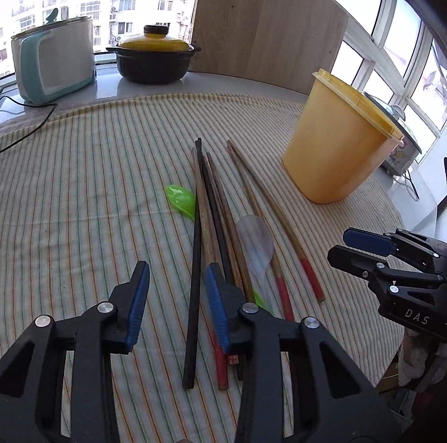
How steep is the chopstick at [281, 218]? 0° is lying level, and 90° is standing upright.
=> 0°
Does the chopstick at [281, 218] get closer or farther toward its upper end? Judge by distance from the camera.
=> Farther
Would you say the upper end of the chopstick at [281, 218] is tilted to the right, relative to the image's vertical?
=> No
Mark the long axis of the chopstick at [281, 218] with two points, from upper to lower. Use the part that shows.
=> [228, 140] and [323, 300]
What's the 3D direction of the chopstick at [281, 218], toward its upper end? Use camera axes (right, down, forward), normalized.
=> (-0.42, -0.82, 0.38)
